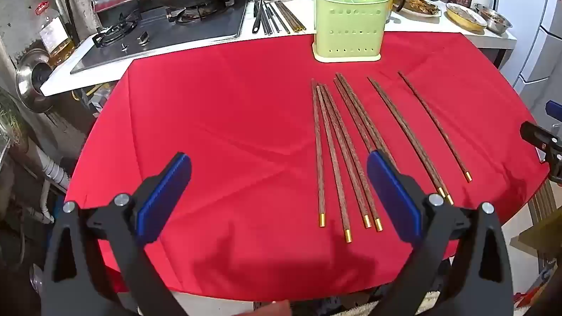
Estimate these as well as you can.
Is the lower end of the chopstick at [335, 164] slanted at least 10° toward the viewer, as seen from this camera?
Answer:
yes
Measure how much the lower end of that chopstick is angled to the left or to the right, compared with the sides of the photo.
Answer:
to the right by 11°
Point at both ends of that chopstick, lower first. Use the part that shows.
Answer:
[348, 242] and [317, 85]
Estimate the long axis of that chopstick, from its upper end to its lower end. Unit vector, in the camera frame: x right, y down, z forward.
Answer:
(0.04, 0.87, -0.49)
